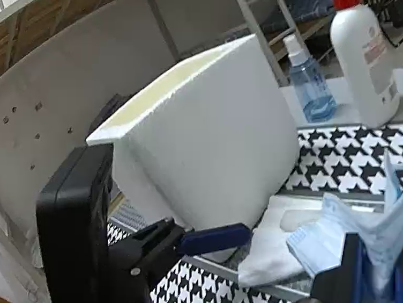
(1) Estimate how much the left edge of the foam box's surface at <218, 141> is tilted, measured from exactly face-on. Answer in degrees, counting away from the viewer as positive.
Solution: -36
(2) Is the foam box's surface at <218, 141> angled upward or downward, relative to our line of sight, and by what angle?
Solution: 1° down.
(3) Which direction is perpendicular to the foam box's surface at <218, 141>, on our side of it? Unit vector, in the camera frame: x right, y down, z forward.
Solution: [0.54, 0.03, -0.84]
